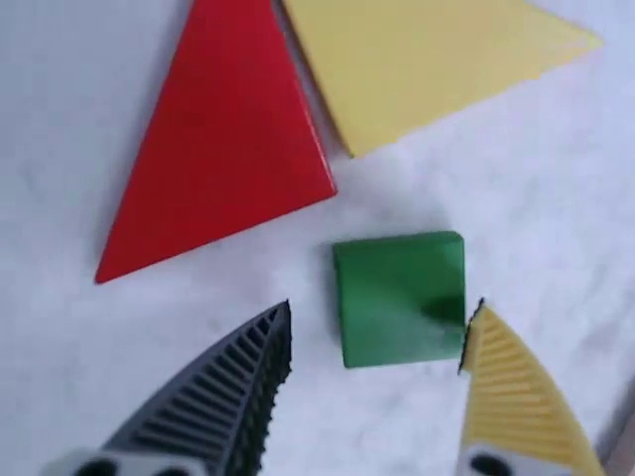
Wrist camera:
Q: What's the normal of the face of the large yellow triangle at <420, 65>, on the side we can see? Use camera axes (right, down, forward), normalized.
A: [0.07, 0.22, -0.97]
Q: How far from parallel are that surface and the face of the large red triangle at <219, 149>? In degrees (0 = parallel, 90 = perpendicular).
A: 2 deg
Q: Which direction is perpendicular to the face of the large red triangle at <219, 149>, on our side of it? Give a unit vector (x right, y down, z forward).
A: [0.03, 0.23, -0.97]
